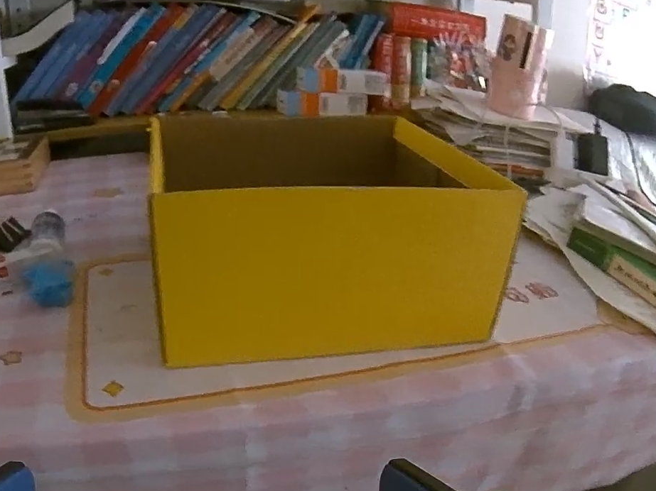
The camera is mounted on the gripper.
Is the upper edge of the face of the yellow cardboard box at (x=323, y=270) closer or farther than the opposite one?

Closer.

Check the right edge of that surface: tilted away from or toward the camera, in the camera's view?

Away.

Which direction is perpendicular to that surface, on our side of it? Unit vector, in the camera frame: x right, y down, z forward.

x=0.29, y=0.43, z=-0.86

